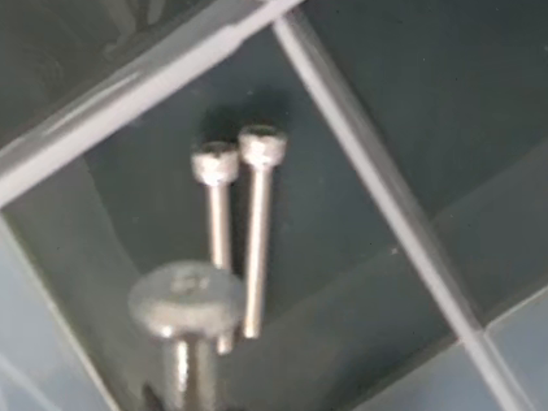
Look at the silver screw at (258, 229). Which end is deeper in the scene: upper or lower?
Lower.
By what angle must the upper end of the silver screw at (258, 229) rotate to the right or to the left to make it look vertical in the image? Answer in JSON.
{"turn": "left", "degrees": 3}
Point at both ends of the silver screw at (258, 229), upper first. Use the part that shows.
(264, 125) and (252, 339)
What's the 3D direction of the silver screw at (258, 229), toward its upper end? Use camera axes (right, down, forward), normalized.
x=0.07, y=-0.94, z=-0.33
